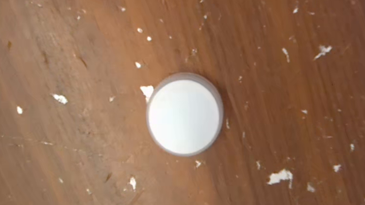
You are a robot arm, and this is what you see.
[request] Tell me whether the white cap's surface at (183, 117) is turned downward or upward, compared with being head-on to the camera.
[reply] Down
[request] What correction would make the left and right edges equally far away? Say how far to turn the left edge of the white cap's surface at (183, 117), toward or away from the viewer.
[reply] Turn it 3 degrees away from the viewer
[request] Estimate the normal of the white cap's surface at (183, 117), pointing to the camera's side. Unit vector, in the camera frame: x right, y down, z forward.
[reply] (0.04, 0.13, -0.99)
